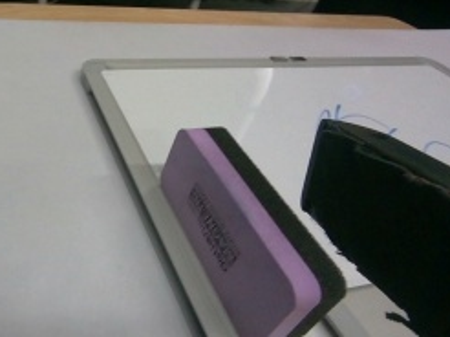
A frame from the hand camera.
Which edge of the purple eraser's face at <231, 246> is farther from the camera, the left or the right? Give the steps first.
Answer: Normal (right, down, forward): (-0.78, 0.05, -0.63)
Result: left
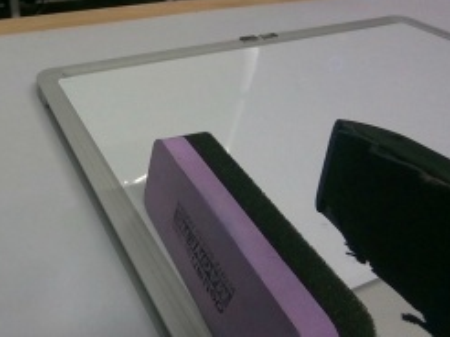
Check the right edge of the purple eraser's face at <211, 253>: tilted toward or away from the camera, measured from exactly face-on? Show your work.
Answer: Normal (right, down, forward): (-0.80, 0.15, -0.58)
Result: toward
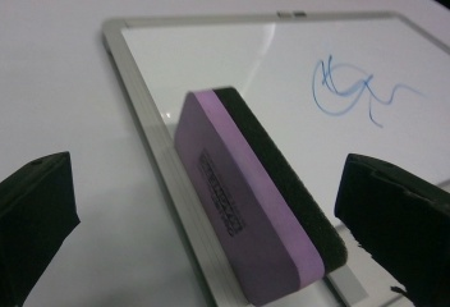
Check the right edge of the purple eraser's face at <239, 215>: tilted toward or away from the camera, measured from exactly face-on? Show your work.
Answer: Normal (right, down, forward): (-0.81, 0.16, -0.56)
Result: toward
